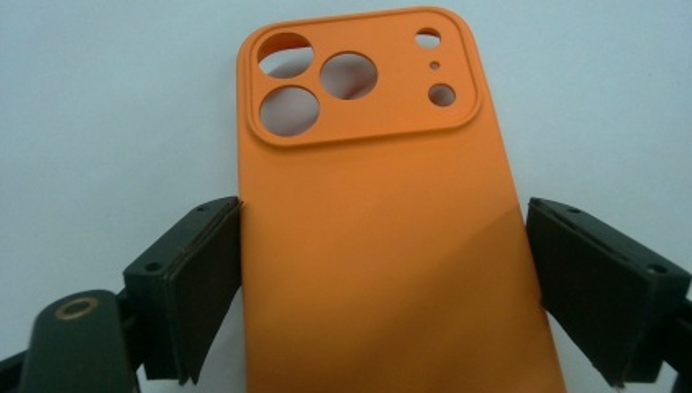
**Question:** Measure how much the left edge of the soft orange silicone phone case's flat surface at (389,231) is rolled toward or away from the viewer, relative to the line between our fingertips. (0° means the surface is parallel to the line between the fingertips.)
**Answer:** away by 1°

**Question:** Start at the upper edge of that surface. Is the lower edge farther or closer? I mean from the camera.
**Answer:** closer

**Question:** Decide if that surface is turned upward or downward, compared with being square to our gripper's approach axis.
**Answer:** up

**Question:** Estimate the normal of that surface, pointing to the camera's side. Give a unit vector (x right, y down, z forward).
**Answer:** (-0.01, -0.25, -0.97)

